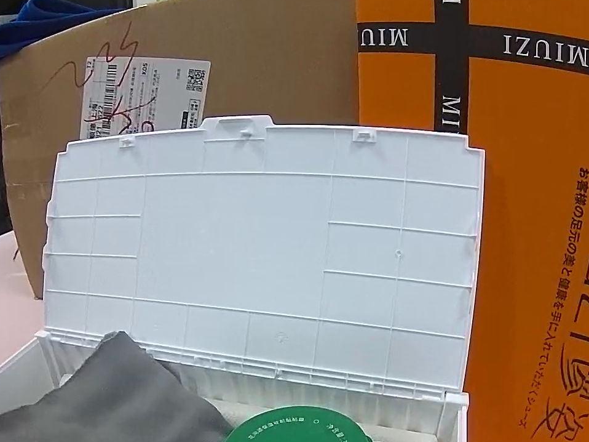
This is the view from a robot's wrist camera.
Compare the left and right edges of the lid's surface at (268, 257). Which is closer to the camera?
right
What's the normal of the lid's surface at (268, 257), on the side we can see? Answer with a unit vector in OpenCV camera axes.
x=-0.26, y=-0.15, z=-0.95
